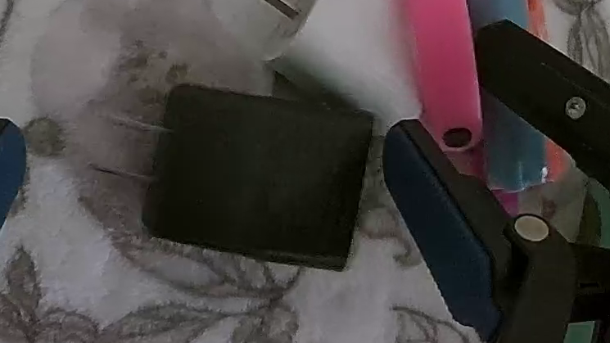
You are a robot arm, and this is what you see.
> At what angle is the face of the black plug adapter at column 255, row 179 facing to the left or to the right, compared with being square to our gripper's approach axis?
7 degrees to the right
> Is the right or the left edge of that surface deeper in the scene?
the right edge
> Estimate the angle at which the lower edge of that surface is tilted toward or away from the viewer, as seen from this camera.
6 degrees away from the viewer
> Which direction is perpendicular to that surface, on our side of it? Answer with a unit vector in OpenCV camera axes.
x=0.33, y=0.09, z=-0.94
